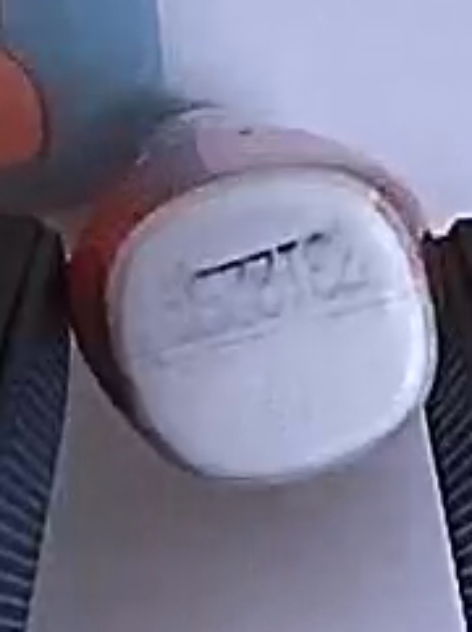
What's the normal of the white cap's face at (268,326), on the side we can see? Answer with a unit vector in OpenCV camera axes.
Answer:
x=0.03, y=0.11, z=-0.99
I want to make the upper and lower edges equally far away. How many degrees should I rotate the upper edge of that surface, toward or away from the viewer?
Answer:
Turn it 6 degrees away from the viewer
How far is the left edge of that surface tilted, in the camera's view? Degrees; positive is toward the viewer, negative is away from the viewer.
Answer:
3
